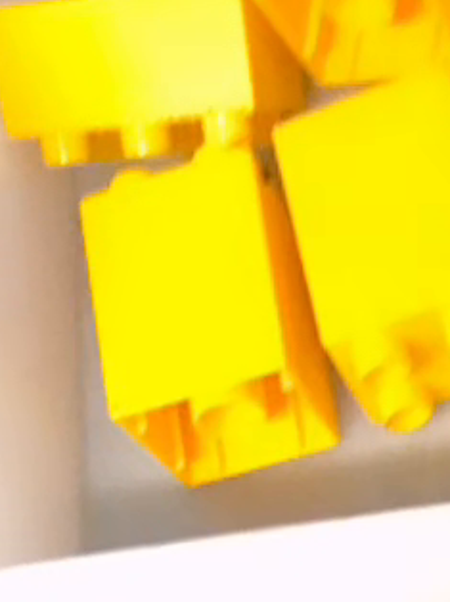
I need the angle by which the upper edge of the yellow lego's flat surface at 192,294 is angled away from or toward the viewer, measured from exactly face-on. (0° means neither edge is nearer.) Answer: away by 26 degrees
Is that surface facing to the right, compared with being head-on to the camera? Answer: no
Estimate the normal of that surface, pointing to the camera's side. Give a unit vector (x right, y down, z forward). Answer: [-0.34, -0.40, -0.85]
